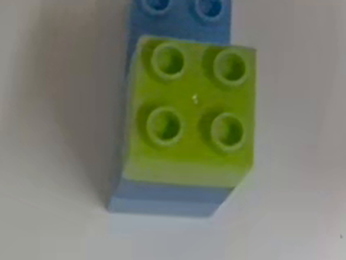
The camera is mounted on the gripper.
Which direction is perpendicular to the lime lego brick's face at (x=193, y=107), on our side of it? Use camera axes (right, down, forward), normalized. [0.04, -0.31, -0.95]
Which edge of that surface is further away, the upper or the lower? Upper
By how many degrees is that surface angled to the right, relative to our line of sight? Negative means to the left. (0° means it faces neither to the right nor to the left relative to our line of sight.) 3
